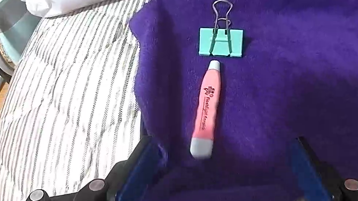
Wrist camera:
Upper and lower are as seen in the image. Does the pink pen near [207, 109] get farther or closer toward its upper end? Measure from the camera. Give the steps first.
Ends: upper [214, 60]; lower [200, 158]
Axis, lower to upper (right, down, forward): x=0.20, y=-0.88, z=0.43
Result: Farther
